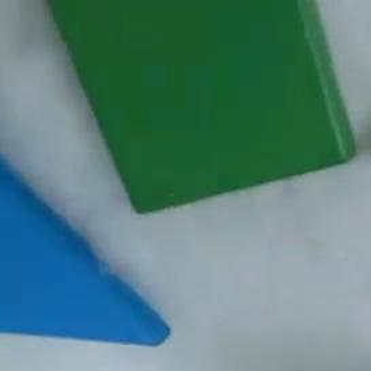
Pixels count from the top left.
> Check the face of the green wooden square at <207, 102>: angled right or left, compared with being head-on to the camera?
Left
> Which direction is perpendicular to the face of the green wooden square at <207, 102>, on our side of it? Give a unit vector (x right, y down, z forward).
(-0.26, 0.16, -0.95)
